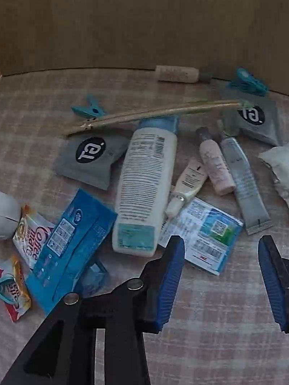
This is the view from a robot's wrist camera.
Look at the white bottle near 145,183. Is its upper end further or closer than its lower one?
further
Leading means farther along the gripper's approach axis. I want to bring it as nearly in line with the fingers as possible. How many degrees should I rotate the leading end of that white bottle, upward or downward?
turn it 53° down
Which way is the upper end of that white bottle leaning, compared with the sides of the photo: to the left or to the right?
right
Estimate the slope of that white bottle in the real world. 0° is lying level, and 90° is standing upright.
0°
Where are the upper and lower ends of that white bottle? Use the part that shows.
161,112 and 133,255
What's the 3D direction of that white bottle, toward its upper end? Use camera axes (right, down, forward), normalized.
[0.18, -0.94, 0.28]
